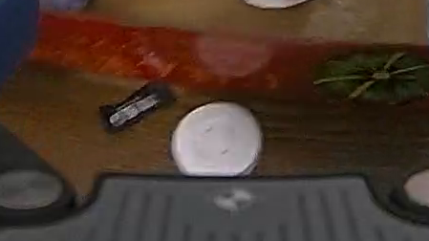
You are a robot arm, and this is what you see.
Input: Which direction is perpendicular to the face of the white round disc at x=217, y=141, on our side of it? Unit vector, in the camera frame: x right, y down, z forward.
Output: [-0.13, -0.38, -0.92]
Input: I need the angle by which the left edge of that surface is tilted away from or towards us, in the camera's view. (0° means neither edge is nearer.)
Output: 8 deg away
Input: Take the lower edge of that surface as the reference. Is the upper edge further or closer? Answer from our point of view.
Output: further
